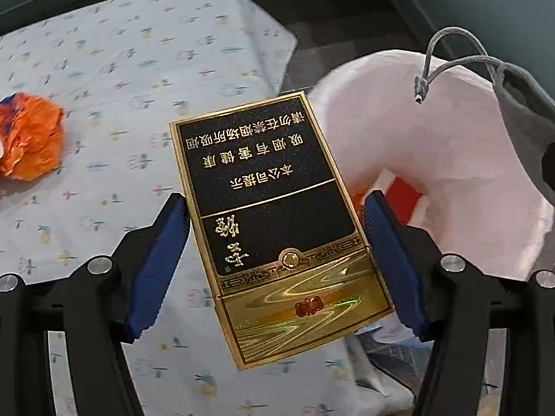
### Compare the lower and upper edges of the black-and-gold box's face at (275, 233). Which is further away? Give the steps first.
Normal (right, down, forward): [0.04, -0.26, -0.96]
Result: upper

